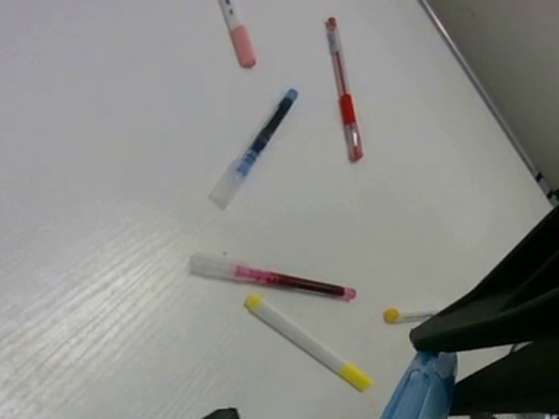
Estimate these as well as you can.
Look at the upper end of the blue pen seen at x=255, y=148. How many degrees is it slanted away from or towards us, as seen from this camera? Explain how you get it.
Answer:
Ends: upper x=296, y=90; lower x=216, y=203
Axis, lower to upper (right, down, forward): (0.43, -0.67, 0.60)
Result: away from us by 41°
